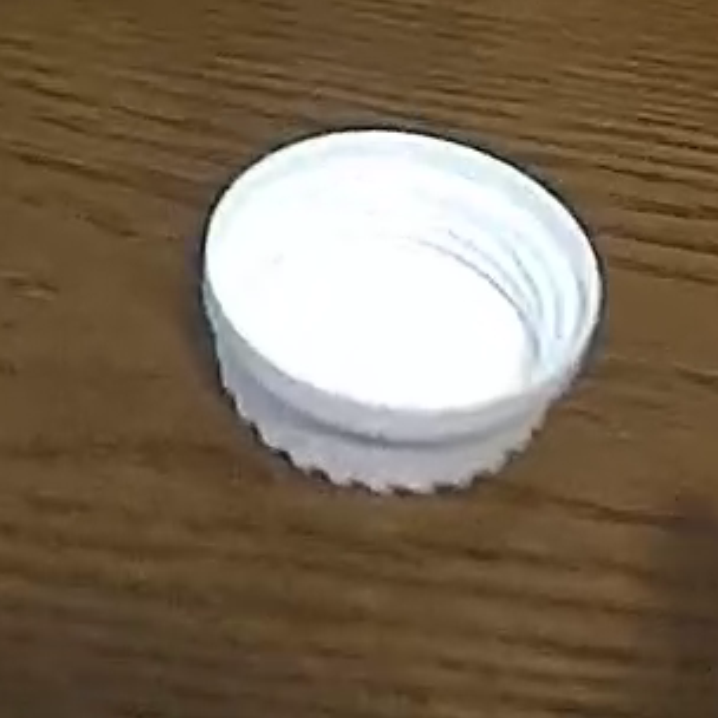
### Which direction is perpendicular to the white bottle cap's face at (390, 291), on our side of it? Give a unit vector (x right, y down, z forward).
[0.13, -0.61, -0.78]

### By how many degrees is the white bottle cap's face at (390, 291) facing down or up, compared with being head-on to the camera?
40° up

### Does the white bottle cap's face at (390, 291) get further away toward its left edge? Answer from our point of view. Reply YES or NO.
NO

